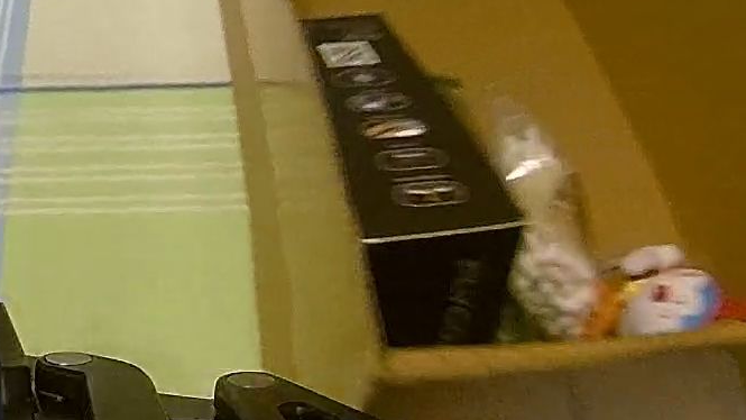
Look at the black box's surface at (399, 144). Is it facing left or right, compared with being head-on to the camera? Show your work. Normal (right, down, forward): (0.14, -0.82, -0.55)
Result: Right.
